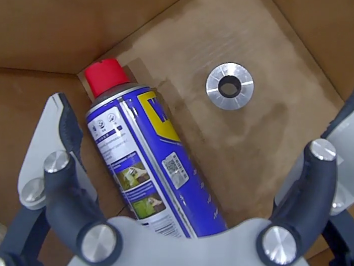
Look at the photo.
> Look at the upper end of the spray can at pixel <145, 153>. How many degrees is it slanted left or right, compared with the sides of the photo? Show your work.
Ends: upper <96, 62>; lower <200, 251>
Result: 29 degrees left.
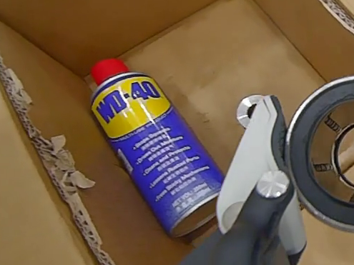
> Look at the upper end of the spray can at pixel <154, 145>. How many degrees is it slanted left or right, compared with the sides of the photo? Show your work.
Ends: upper <104, 59>; lower <202, 224>
Result: 31 degrees left.
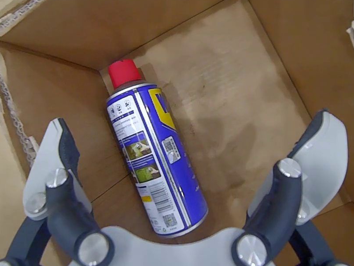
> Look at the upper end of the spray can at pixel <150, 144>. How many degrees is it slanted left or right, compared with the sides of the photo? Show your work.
Ends: upper <121, 60>; lower <183, 235>
Result: 20 degrees left.
